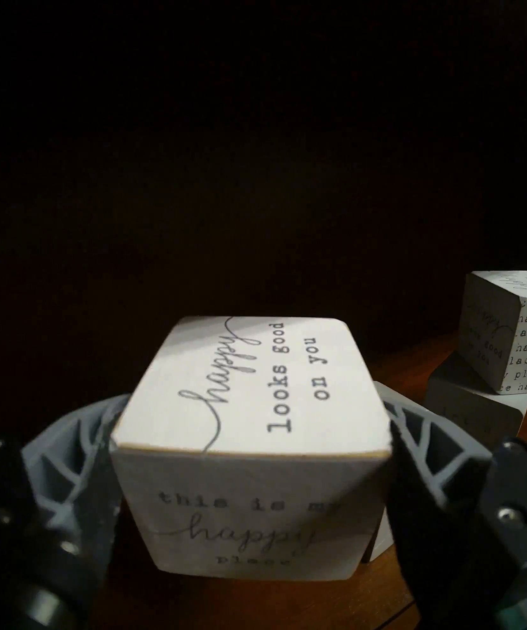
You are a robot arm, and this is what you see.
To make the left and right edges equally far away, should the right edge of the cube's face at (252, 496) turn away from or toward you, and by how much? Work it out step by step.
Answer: Normal (right, down, forward): (0.04, 0.40, -0.92)
Result: turn it toward me by 1 degree
